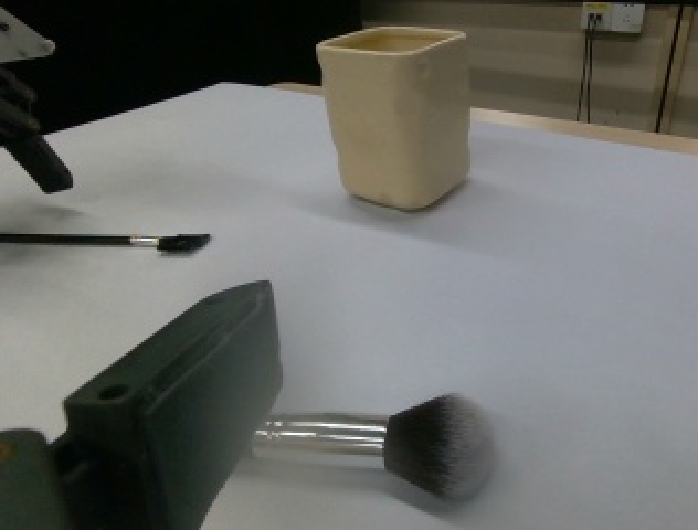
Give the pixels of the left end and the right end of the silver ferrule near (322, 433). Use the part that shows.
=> (255, 430) and (386, 435)
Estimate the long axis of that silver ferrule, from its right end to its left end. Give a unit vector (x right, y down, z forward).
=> (-0.92, 0.03, 0.40)
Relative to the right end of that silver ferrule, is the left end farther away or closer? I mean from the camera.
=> Farther away
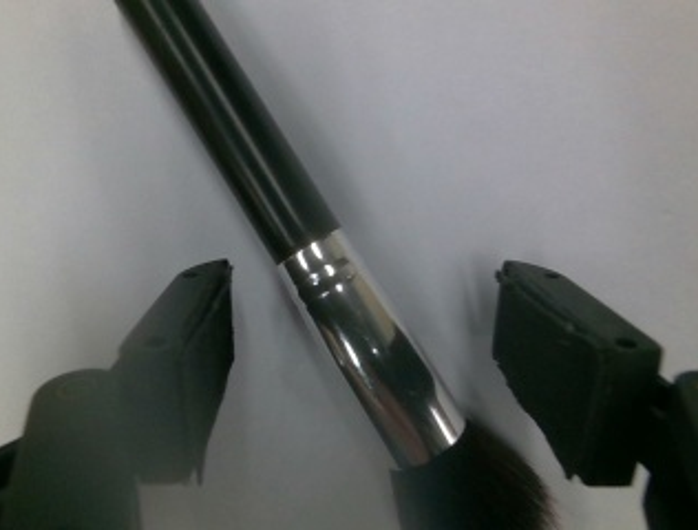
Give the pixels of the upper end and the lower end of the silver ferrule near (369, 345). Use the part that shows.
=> (307, 245) and (438, 454)
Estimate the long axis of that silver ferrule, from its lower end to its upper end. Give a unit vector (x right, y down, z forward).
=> (-0.53, -0.85, 0.01)
